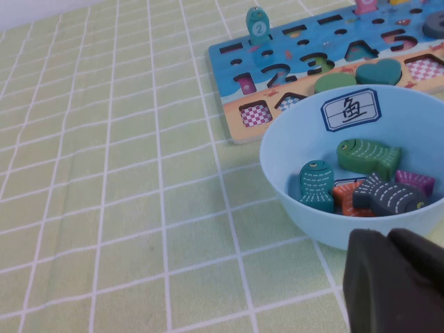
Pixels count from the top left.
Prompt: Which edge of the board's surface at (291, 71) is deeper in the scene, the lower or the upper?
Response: Upper.

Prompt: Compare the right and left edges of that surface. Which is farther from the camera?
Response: Left.

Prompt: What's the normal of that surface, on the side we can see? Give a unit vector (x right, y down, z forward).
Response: x=-0.18, y=-0.73, z=-0.65

